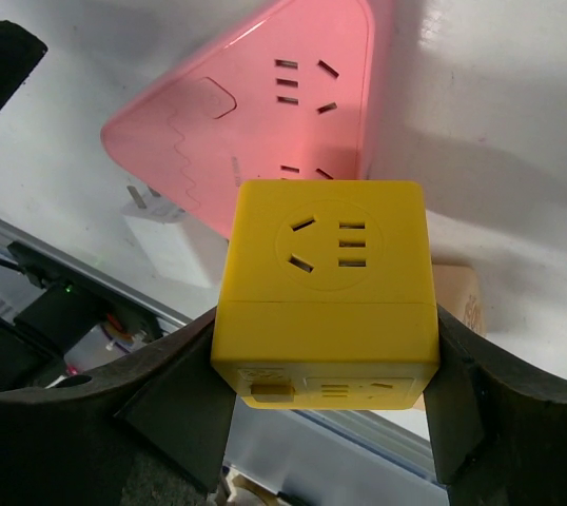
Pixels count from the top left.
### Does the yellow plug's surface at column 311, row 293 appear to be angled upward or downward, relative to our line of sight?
Up

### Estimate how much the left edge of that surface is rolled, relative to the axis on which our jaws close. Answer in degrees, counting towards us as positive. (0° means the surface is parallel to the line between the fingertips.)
1

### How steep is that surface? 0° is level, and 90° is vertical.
78 degrees

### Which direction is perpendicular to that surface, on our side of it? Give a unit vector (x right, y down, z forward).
(-0.12, -0.51, -0.85)

